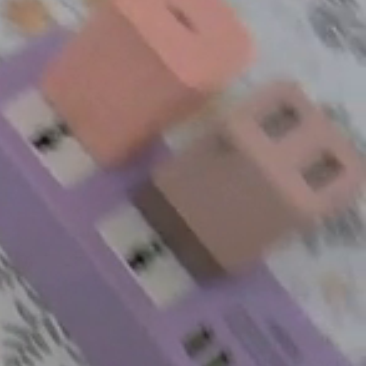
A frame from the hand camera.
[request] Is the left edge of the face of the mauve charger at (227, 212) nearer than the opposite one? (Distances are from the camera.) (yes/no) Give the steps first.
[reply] Normal (right, down, forward): [-0.61, 0.41, -0.68]
Result: no
